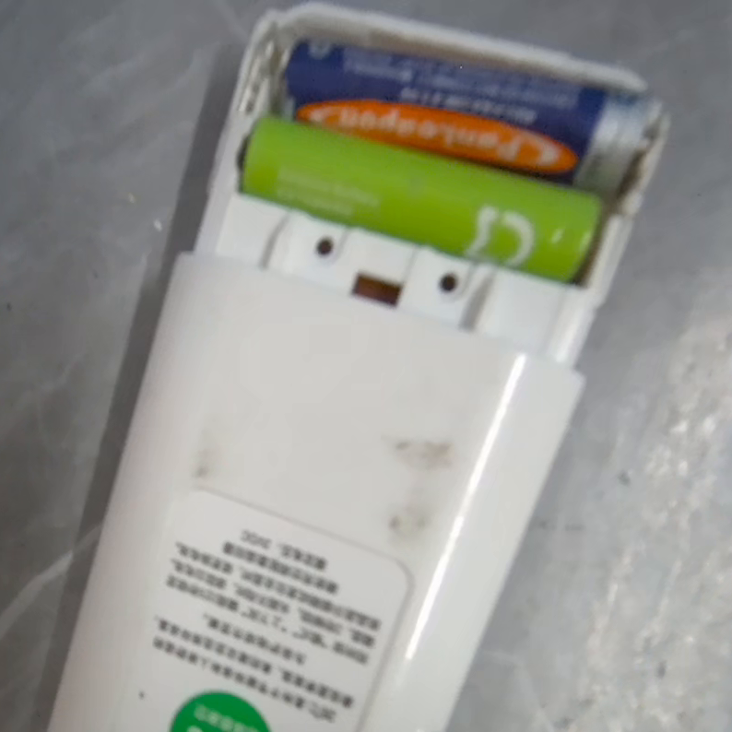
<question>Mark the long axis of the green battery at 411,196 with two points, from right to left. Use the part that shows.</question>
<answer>592,245 and 244,150</answer>
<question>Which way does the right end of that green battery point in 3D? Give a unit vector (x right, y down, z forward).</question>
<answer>[0.95, 0.32, -0.04]</answer>
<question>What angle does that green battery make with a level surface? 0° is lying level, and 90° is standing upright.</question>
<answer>1°</answer>
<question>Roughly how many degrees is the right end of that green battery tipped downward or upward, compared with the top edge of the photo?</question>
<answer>down by 15°</answer>
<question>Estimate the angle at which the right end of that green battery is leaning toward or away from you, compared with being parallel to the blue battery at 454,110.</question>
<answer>away by 1°</answer>
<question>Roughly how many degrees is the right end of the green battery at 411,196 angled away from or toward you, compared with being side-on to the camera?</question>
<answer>toward by 3°</answer>
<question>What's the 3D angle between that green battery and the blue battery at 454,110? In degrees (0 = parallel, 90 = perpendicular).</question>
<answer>2°</answer>
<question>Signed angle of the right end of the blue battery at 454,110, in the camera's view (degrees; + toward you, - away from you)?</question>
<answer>3</answer>
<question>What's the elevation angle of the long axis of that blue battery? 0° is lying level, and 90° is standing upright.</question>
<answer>3°</answer>
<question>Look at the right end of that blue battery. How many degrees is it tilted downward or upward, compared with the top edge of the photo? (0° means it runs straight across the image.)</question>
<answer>down by 12°</answer>
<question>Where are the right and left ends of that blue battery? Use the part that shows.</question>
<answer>643,148 and 283,74</answer>
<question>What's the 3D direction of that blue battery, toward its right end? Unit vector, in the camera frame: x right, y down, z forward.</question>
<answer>[0.95, 0.29, -0.06]</answer>
